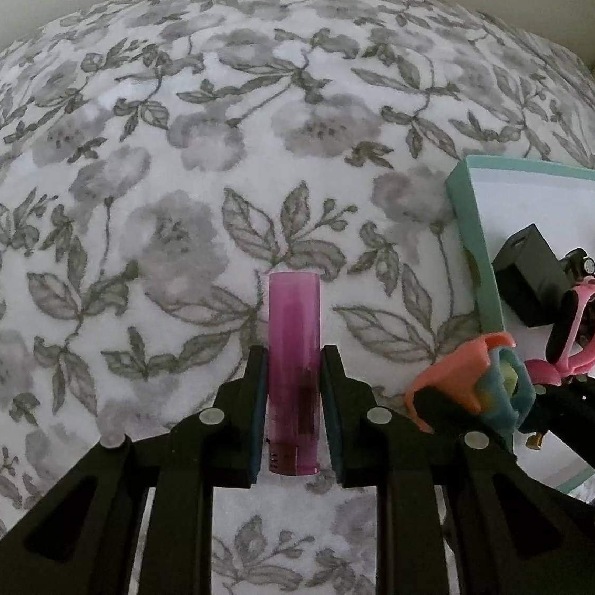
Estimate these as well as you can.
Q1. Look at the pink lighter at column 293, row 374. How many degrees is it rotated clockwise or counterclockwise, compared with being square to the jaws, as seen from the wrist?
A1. 0°.

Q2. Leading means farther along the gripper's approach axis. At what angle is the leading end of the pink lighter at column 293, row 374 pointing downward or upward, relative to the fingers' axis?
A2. 66° up.

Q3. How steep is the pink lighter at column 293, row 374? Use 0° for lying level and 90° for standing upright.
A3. 6°.

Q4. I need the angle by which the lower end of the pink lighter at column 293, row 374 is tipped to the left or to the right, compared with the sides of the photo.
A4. 0°.

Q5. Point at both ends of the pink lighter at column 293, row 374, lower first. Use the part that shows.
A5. column 293, row 475 and column 293, row 271

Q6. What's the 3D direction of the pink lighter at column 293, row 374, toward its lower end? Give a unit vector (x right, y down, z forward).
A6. (0.00, 1.00, -0.08)

